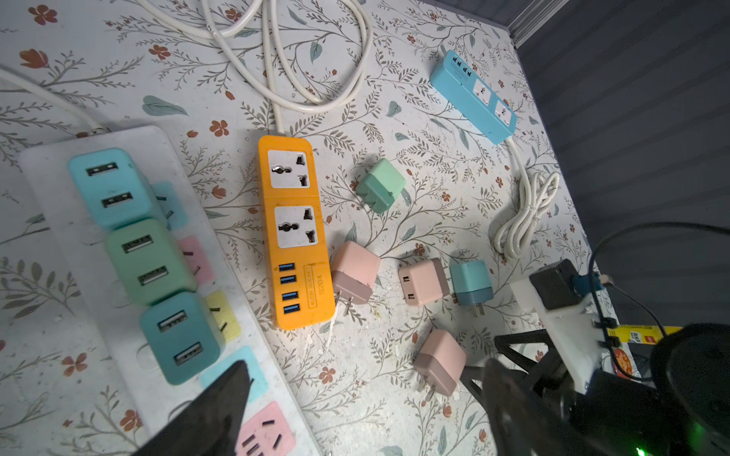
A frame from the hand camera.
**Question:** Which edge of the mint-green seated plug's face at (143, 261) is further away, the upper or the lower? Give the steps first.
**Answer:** Normal (right, down, forward): (0.42, -0.26, -0.87)
Result: upper

